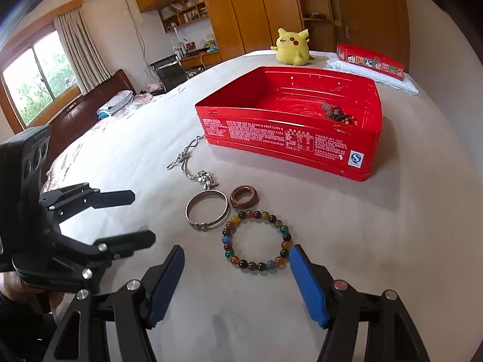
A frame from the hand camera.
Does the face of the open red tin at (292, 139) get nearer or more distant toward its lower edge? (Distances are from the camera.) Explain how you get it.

Normal (right, down, forward): x=-0.52, y=0.66, z=-0.54
Result: more distant

